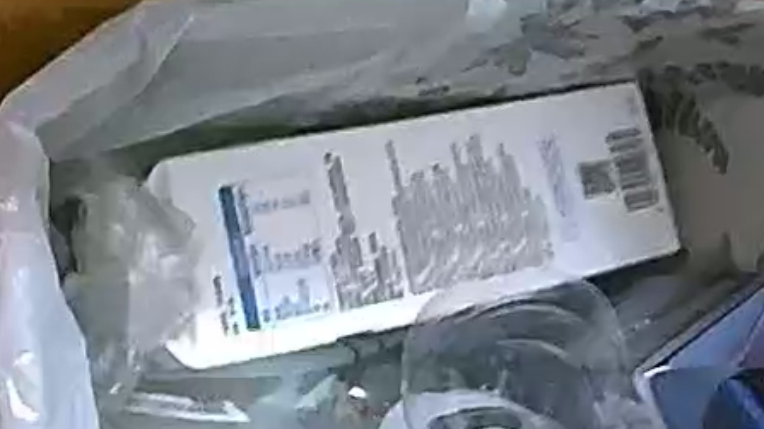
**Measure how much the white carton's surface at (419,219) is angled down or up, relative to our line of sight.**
up by 7 deg

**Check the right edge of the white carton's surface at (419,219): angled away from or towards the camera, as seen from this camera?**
away

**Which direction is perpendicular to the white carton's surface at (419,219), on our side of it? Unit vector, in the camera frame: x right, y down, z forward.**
(0.37, -0.12, -0.92)

